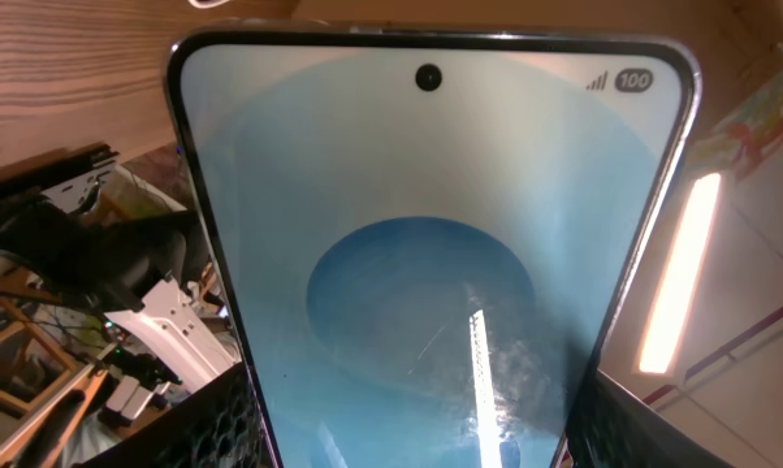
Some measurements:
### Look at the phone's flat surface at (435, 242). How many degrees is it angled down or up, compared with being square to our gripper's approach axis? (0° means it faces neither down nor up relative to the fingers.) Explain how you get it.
Normal (right, down, forward): x=-0.09, y=0.50, z=-0.86
Fingers: x=0.06, y=-0.44, z=0.90
Result: 4 degrees down

